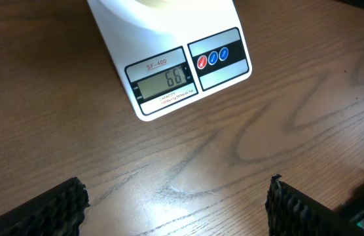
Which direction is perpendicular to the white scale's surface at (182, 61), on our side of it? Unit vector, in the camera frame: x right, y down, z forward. [0.32, 0.12, -0.94]
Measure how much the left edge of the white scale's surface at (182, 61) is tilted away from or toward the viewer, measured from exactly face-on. Toward the viewer by 19°
